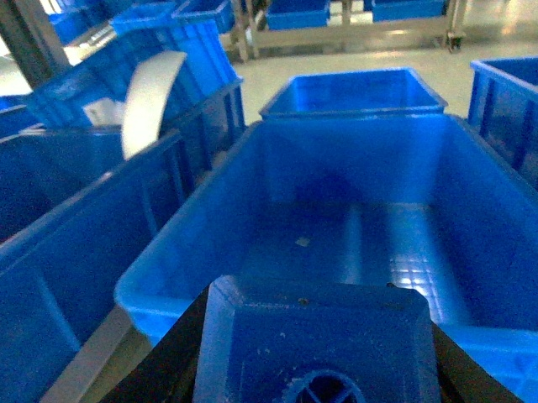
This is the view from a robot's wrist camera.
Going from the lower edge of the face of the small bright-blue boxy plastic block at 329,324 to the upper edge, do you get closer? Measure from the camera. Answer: No.
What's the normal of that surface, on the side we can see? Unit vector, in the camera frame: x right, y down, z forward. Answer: (0.02, -0.48, -0.88)
